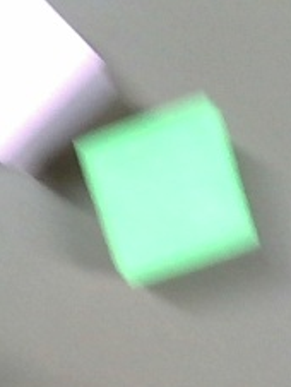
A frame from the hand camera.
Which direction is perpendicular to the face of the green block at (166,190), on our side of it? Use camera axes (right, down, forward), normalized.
(-0.06, -0.10, -0.99)
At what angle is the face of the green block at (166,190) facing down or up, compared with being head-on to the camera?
Up by 6°.
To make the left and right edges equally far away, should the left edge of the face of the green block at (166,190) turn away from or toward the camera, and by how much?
Turn it toward the camera by 1°.
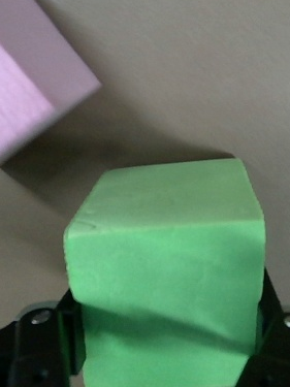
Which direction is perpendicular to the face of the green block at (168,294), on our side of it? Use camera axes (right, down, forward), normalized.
(-0.10, 0.36, -0.93)
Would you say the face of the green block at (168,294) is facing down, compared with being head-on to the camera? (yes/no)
Yes.
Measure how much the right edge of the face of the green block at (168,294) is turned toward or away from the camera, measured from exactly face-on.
Toward the camera by 3°.
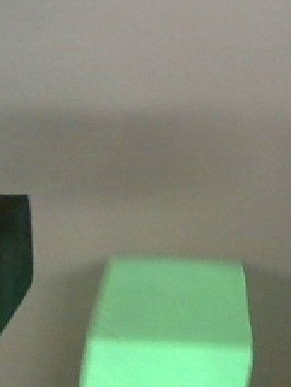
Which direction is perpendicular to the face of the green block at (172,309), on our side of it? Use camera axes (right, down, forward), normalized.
(0.09, -0.90, -0.43)
